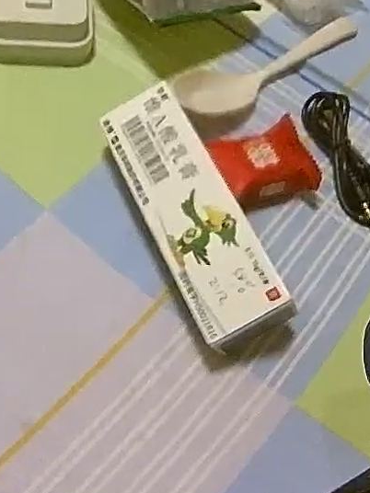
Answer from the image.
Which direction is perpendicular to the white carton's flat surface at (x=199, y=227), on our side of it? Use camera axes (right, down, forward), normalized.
(-0.27, -0.31, -0.91)
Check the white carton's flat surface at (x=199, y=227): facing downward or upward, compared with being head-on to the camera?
up
